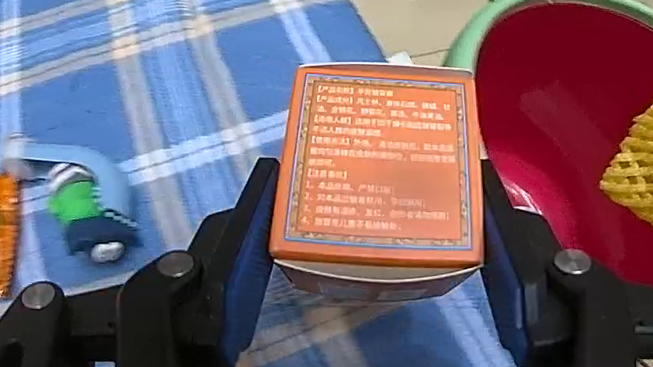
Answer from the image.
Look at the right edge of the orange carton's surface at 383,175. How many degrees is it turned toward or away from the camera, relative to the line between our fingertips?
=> 3 degrees away
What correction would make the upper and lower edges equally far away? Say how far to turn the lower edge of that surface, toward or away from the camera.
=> Turn it 21 degrees away from the camera
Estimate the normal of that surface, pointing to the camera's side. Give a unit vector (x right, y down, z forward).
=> x=-0.03, y=-0.35, z=-0.94
